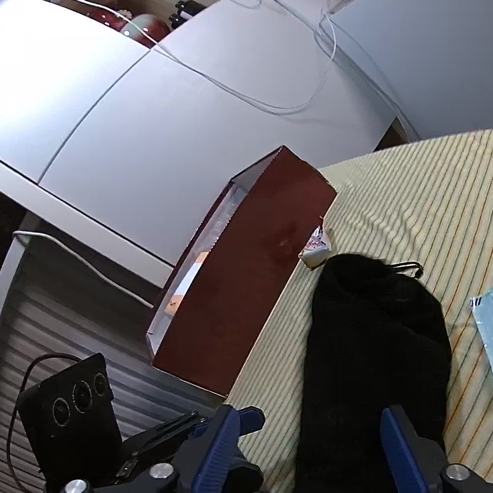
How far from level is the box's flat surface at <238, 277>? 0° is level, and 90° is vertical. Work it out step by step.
Normal (right, down, forward): [0.39, -0.04, -0.92]
Up: [-0.79, -0.54, -0.30]
Result: 90°
